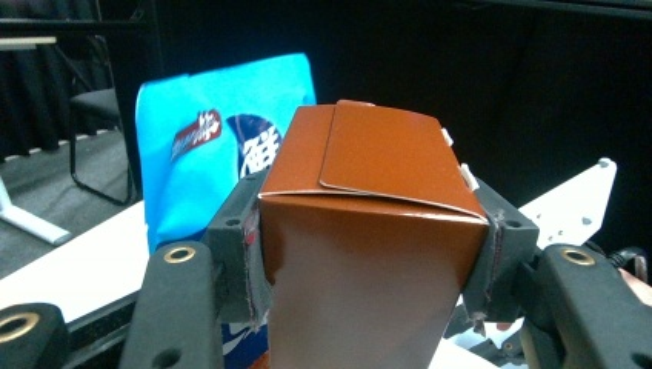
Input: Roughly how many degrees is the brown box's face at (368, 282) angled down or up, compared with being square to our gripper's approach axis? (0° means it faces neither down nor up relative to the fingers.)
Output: 10° down.
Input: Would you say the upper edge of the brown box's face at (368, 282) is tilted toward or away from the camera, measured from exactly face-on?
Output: Toward the camera.
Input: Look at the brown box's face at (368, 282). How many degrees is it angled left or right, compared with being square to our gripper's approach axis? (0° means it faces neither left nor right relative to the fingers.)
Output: 4° left.
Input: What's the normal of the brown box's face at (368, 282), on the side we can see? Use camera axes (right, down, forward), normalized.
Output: (-0.07, 0.47, -0.88)
